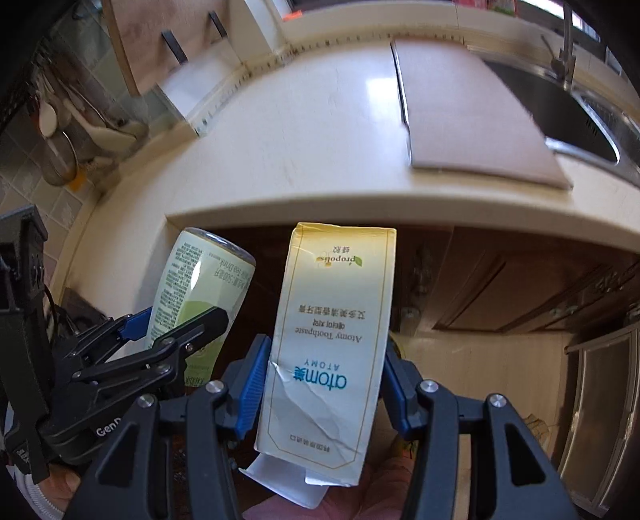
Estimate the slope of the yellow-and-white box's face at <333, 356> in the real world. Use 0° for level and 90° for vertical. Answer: 5°
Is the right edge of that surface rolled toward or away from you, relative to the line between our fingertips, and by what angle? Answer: Toward me by 19°
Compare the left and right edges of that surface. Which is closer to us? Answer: The right edge
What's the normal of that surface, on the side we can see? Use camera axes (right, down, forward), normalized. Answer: [-0.33, -0.34, -0.88]
